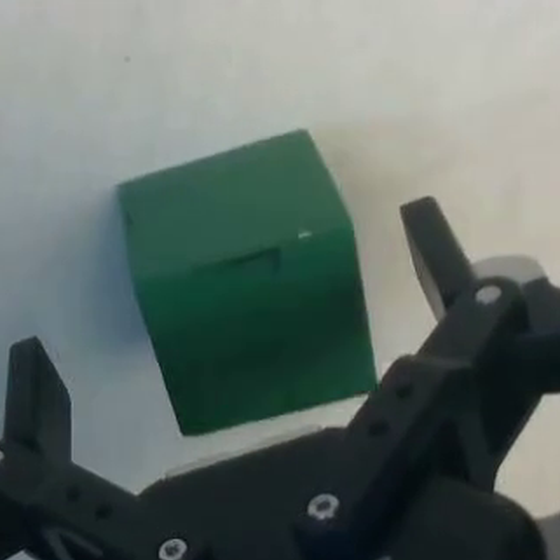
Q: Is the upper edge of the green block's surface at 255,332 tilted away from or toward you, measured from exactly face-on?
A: Toward
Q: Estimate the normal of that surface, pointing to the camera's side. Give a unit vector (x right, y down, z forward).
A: x=0.16, y=0.50, z=-0.85
